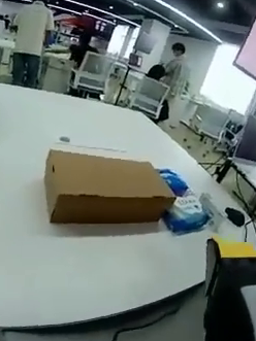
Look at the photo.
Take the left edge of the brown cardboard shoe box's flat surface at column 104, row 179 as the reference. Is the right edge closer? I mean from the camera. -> no
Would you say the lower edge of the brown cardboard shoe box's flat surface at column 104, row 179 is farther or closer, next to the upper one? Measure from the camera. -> closer
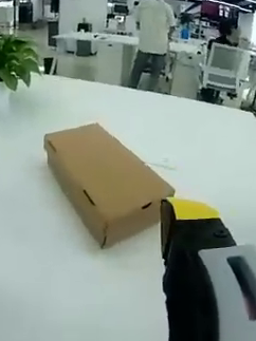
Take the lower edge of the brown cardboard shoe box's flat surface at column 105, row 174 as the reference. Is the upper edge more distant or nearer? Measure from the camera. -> more distant
